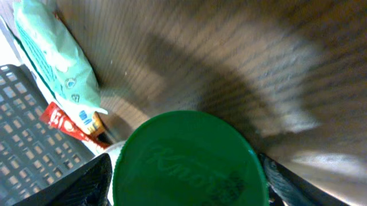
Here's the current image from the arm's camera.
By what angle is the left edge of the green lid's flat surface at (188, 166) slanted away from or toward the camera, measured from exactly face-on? Toward the camera by 2 deg.
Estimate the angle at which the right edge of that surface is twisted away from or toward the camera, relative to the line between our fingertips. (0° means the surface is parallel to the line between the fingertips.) 0 deg.
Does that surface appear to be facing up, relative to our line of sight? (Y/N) Y
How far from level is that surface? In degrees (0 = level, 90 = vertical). 76 deg.
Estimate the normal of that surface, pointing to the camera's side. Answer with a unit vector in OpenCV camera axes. x=0.01, y=-0.46, z=-0.89
